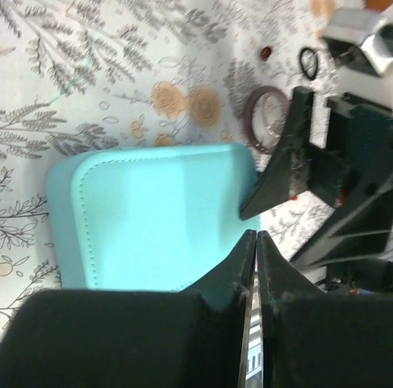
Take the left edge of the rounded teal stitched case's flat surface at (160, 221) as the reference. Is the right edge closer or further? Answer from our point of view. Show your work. Normal (right, down, forward): (0.58, 0.07, -0.81)
Result: Further.
